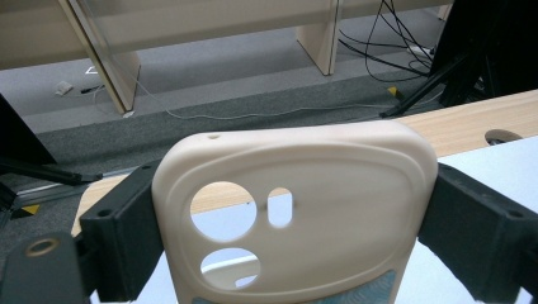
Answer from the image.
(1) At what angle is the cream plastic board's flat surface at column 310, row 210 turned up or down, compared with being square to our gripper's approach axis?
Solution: down by 5°
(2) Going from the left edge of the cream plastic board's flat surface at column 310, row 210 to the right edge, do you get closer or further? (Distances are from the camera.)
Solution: further
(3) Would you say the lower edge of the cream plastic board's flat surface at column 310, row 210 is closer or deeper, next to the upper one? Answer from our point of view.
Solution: deeper
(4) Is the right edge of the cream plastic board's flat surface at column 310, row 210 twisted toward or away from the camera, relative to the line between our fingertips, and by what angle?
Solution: away from the camera by 4°
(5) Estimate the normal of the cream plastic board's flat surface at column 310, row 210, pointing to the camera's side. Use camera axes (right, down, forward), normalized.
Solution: x=0.08, y=0.38, z=-0.92
